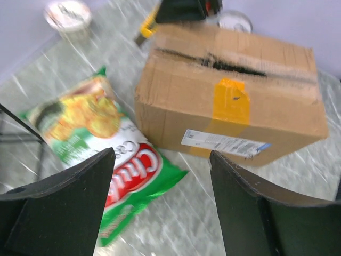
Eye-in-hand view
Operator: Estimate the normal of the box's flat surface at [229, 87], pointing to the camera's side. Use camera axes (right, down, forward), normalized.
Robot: x=0.10, y=-0.40, z=-0.91
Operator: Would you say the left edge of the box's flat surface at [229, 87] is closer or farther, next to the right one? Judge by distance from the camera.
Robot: Closer.
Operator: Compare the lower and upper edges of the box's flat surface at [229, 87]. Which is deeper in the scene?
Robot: The upper edge.
